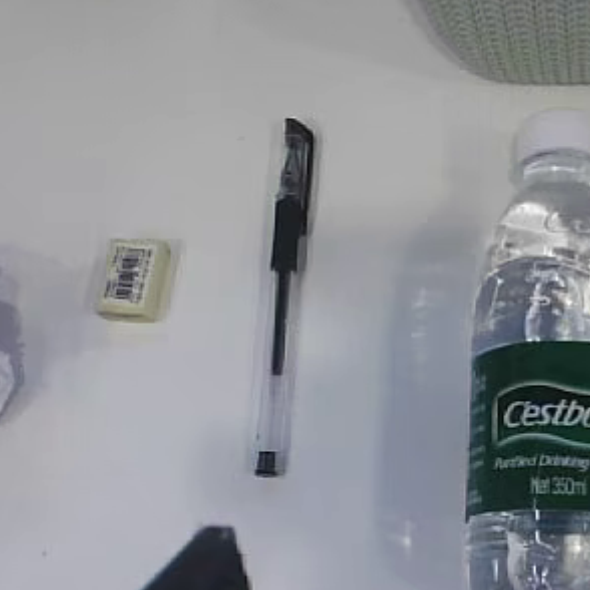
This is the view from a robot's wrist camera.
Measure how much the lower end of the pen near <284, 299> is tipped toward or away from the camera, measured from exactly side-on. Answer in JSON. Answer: {"direction": "toward", "degrees": 17}
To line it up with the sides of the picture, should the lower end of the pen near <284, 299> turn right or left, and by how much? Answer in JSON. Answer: {"turn": "right", "degrees": 5}
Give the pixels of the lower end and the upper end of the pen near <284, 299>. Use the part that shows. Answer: <269, 476> and <299, 120>
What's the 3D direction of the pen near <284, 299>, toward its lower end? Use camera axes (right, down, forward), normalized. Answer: [-0.08, 0.96, -0.28]
